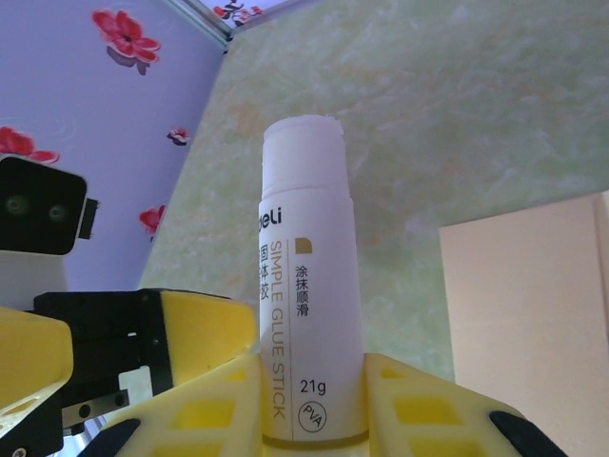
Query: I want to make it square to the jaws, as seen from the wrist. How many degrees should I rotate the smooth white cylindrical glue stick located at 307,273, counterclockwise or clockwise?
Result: 0 degrees
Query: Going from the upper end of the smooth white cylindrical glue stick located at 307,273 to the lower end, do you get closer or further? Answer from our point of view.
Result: Closer
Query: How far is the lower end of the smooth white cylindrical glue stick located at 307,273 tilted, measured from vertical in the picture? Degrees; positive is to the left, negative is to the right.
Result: -1
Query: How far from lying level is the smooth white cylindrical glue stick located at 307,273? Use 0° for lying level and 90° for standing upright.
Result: 5 degrees
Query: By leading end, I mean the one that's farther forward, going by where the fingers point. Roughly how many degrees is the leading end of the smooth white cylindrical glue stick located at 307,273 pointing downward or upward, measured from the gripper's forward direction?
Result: Up by 48 degrees
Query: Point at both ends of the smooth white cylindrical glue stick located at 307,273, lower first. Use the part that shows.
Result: 311,446 and 302,115
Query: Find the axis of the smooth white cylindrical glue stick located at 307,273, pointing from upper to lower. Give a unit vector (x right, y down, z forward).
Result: x=0.02, y=0.95, z=-0.30
